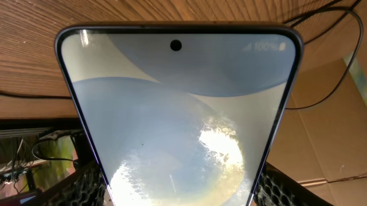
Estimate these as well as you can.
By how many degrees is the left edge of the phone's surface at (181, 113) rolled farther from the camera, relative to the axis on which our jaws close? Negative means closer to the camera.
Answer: 1
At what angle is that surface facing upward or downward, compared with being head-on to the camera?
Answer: Downward by 34 degrees
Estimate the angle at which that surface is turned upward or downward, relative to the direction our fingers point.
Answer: Downward by 5 degrees
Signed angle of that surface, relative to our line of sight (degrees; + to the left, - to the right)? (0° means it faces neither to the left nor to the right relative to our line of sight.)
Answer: 3
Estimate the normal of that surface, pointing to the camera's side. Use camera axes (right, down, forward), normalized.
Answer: [-0.03, 0.51, -0.86]
